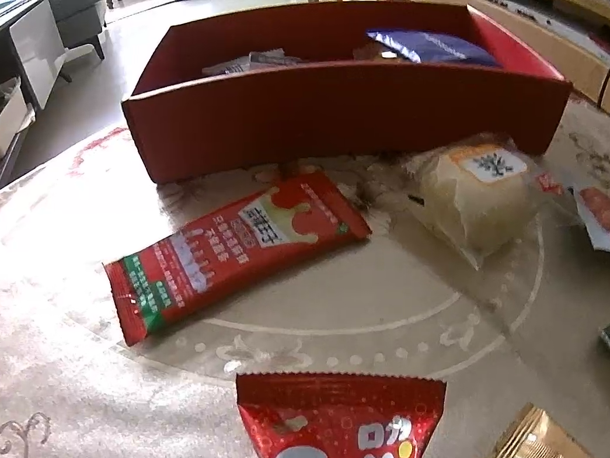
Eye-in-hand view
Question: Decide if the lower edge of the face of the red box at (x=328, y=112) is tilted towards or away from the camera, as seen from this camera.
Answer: away

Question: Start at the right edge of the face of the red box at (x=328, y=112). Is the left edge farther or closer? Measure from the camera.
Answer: closer

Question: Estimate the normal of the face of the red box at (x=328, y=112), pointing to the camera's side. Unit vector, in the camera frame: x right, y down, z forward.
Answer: (0.12, 0.68, -0.72)

